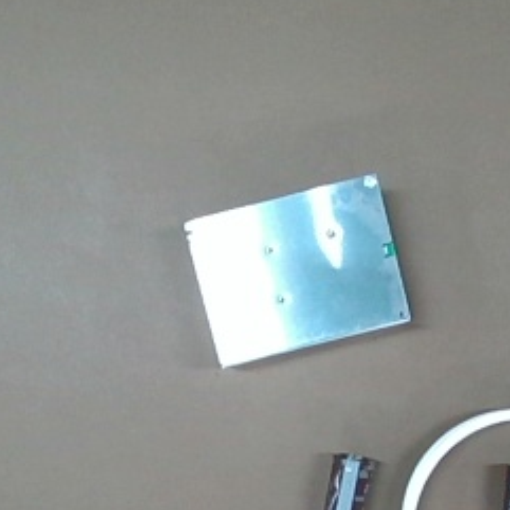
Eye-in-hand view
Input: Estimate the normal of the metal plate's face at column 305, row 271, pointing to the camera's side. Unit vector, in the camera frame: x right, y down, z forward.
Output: (-0.09, -0.09, -0.99)
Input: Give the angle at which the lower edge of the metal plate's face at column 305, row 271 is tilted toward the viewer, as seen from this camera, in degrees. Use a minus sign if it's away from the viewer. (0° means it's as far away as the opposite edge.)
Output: 4
